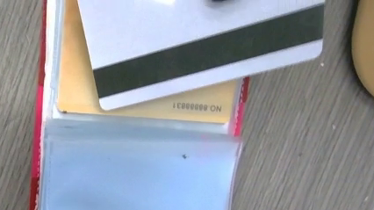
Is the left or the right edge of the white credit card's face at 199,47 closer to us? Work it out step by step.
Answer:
Normal (right, down, forward): [0.14, 0.17, -0.97]
Result: left
